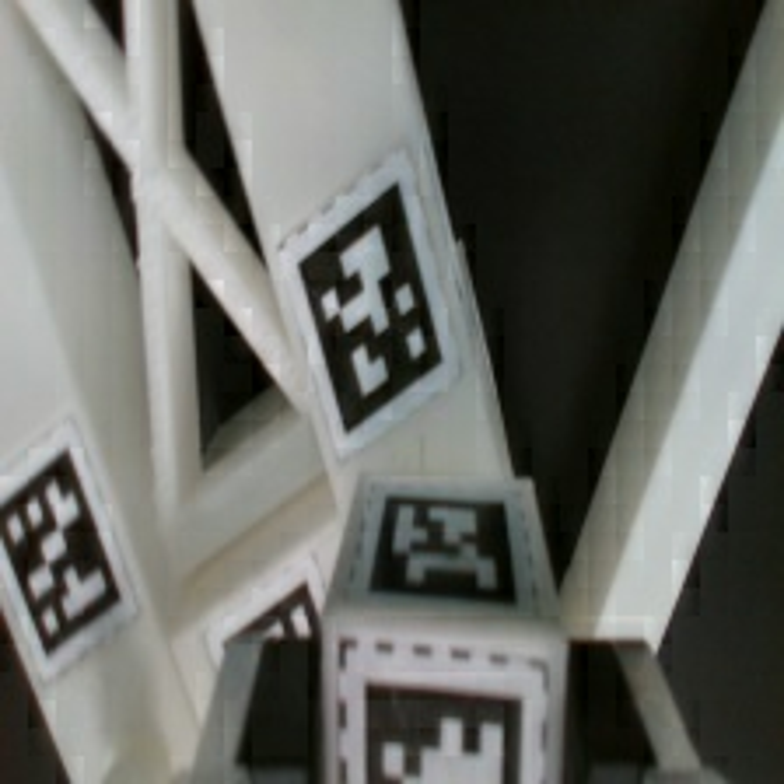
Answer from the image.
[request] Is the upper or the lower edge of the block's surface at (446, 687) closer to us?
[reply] The upper edge.
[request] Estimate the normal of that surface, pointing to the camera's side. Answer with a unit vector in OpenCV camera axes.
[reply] x=-0.07, y=0.28, z=-0.96
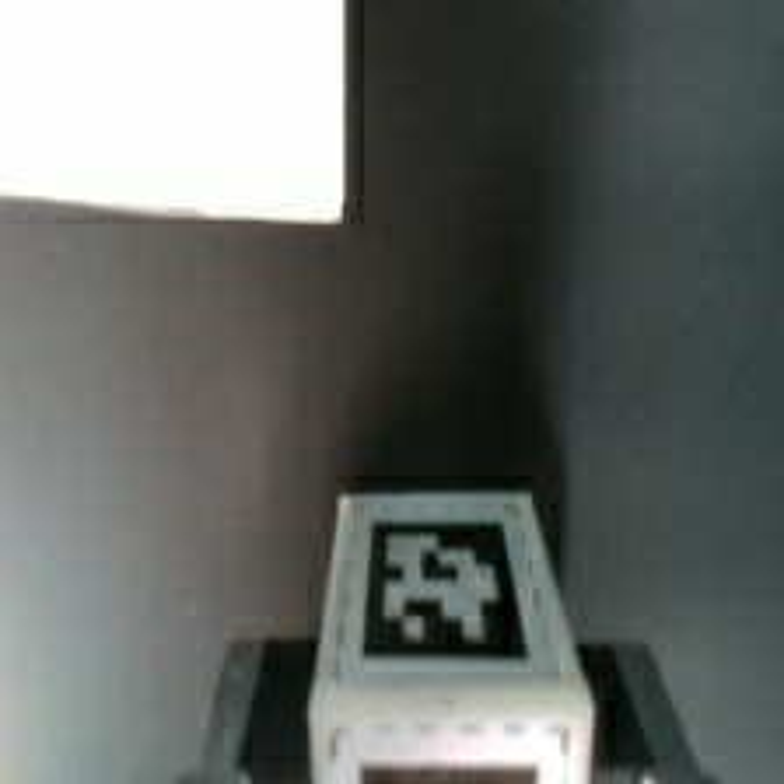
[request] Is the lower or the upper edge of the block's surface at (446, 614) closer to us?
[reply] The lower edge.
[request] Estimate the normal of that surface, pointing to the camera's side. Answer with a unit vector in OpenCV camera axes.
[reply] x=0.00, y=-0.93, z=-0.36
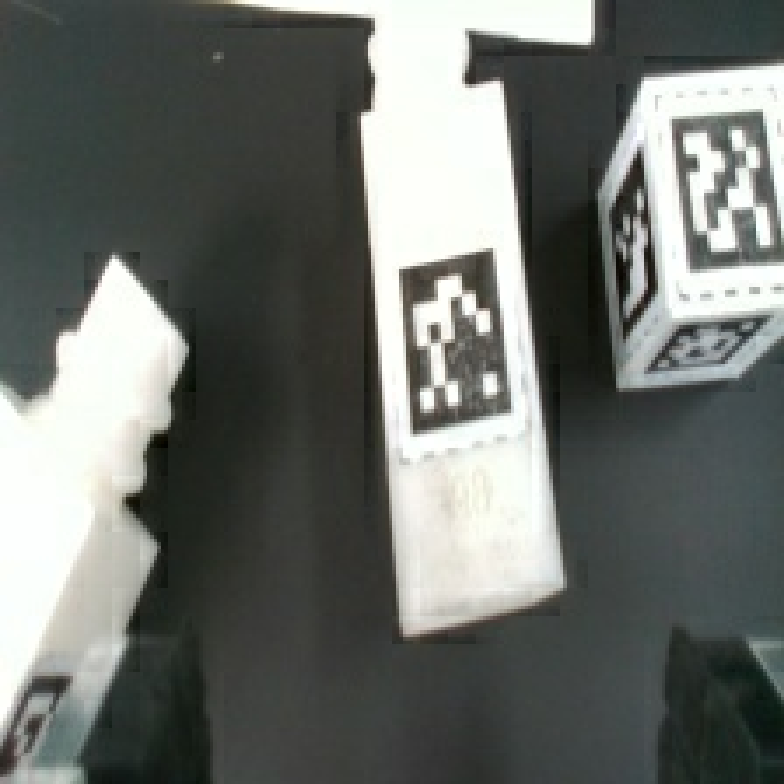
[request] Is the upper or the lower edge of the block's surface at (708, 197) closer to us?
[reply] The lower edge.
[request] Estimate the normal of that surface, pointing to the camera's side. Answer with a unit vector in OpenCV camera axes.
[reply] x=-0.02, y=-0.25, z=-0.97
